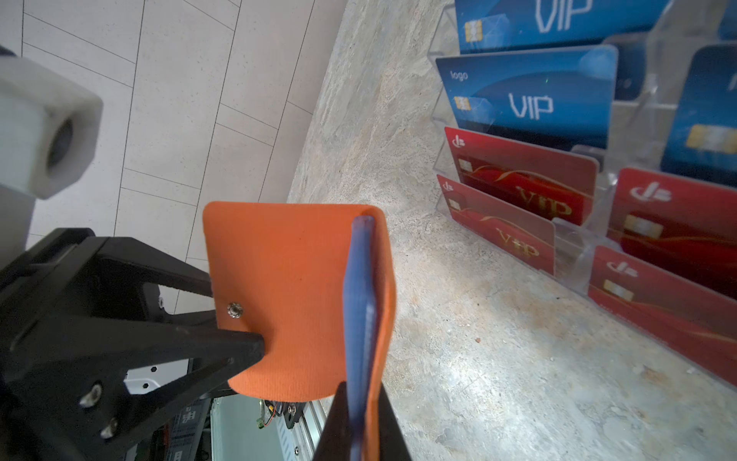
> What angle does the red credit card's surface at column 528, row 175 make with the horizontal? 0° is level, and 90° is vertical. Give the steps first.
Normal (right, down, forward): (-0.74, 0.66, -0.10)
Up: (-0.77, -0.21, -0.61)
Result: 61 degrees
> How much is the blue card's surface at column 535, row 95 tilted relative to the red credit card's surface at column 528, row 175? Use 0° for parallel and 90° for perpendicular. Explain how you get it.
Normal (right, down, forward): (-0.71, 0.70, -0.05)
Other normal: (-0.74, 0.66, -0.10)
Result: 4 degrees
